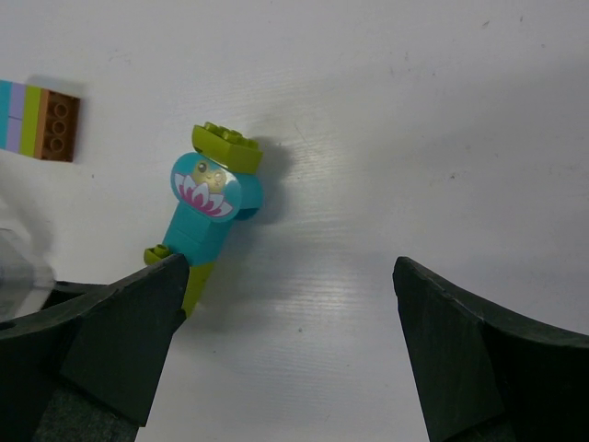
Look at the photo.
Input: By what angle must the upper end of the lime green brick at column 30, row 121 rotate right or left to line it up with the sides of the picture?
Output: Turn it left by 6°.
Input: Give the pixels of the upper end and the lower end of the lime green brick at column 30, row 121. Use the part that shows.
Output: column 33, row 86 and column 26, row 156
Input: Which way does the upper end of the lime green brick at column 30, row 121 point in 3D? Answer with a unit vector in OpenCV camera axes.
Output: x=0.21, y=-0.97, z=-0.15
